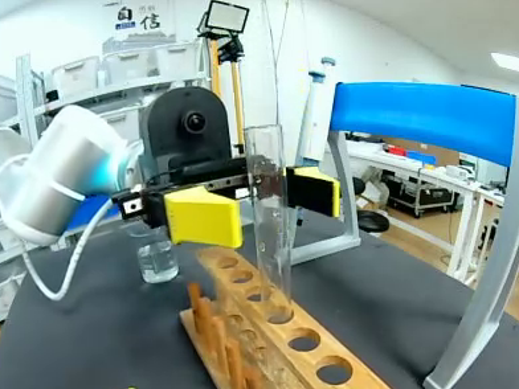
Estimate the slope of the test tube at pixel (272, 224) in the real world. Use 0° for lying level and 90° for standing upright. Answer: 88 degrees.
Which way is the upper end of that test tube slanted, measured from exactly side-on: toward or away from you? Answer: Toward.
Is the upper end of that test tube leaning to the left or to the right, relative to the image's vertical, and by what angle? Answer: Left by 5 degrees.
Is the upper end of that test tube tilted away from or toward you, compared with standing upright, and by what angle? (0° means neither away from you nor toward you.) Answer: Toward by 1 degree.
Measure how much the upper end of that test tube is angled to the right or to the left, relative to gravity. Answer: Left by 2 degrees.
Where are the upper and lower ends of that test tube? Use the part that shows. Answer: (262, 125) and (278, 323)
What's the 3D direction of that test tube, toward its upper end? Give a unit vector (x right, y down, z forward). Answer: x=-0.09, y=-0.95, z=-0.28
